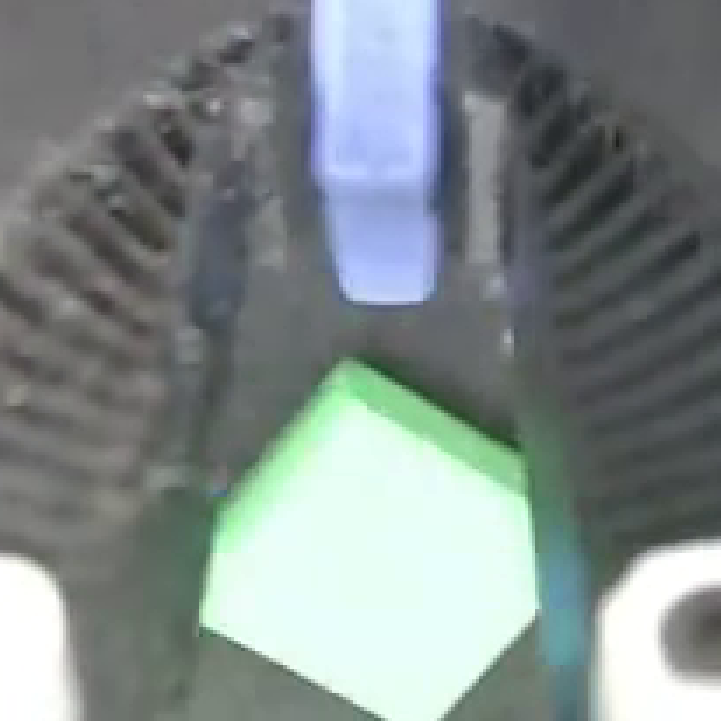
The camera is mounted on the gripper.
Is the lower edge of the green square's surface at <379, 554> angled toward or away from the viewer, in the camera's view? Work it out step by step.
Normal (right, down, forward): x=0.05, y=0.59, z=-0.80
Result: away

